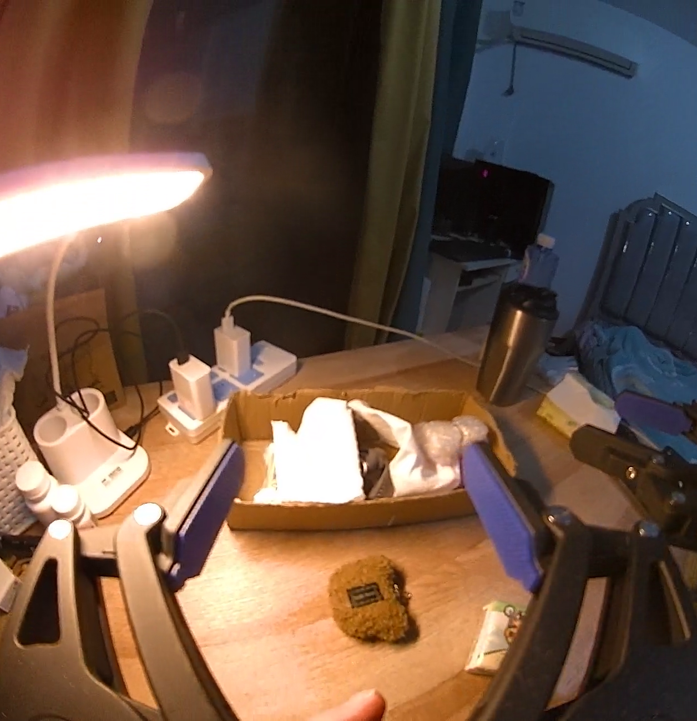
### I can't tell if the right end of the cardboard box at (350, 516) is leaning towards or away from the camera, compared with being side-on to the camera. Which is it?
Away.

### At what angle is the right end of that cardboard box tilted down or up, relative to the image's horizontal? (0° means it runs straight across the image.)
Up by 4°.

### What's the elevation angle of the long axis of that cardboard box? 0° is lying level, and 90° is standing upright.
2°.

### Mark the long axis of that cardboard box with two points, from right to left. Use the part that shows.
(473, 501) and (227, 517)

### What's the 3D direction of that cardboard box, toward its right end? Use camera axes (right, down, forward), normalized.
x=0.99, y=0.00, z=0.14

